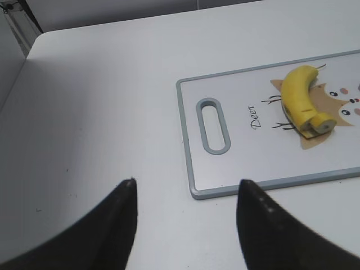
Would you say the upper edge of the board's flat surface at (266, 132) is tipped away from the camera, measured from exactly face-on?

Yes.

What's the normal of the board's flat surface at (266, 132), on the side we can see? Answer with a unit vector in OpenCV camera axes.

(-0.12, -0.59, -0.80)

